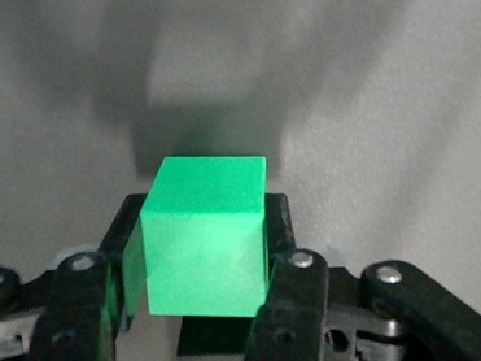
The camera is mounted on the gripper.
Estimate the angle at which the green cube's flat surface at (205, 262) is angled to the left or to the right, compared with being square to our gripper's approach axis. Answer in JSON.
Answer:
{"direction": "left", "degrees": 4}
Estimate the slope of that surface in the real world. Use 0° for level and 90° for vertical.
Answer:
5 deg
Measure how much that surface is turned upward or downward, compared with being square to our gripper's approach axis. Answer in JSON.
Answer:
{"direction": "down", "degrees": 6}
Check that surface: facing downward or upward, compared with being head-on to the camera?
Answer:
Down
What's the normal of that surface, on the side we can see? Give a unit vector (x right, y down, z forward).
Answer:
[-0.06, 0.43, -0.90]
